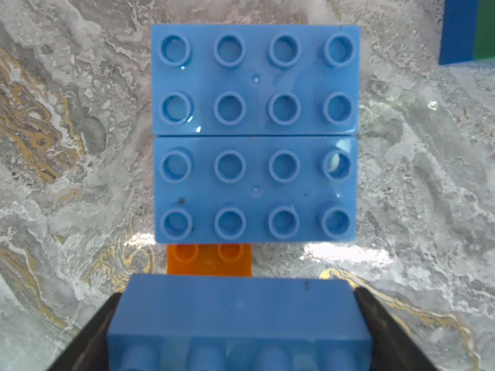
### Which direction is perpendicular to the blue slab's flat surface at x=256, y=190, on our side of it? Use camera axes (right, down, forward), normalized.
(0.07, 0.26, -0.96)

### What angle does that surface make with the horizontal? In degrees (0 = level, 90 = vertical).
1 deg

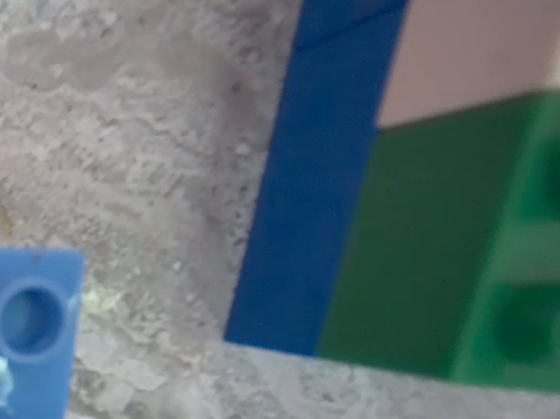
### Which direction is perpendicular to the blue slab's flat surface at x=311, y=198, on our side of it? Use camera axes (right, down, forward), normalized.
(-0.78, -0.16, -0.61)

